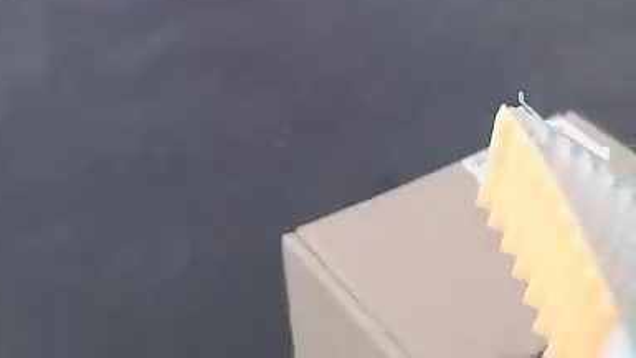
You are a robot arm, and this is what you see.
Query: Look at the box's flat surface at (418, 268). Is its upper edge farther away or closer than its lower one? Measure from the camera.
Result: farther away
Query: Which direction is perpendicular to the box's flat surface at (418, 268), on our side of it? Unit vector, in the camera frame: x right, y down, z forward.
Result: [-0.08, -0.80, -0.59]
